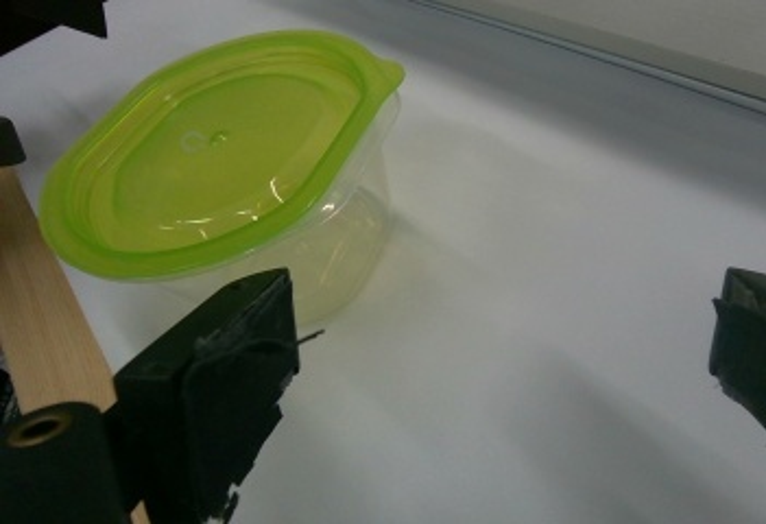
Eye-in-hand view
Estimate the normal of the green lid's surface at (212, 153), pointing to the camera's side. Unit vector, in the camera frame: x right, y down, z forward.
(-0.30, -0.53, -0.79)
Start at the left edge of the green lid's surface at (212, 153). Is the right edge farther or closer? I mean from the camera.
closer
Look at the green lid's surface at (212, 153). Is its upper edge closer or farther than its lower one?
farther
